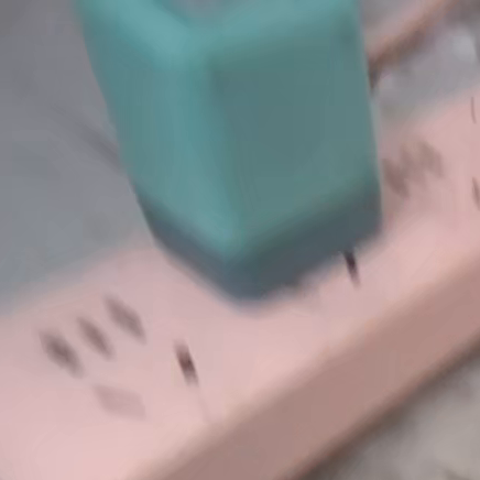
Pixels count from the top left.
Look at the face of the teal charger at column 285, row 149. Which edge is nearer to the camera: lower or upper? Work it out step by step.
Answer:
Normal (right, down, forward): [0.58, 0.42, -0.70]
Result: Upper
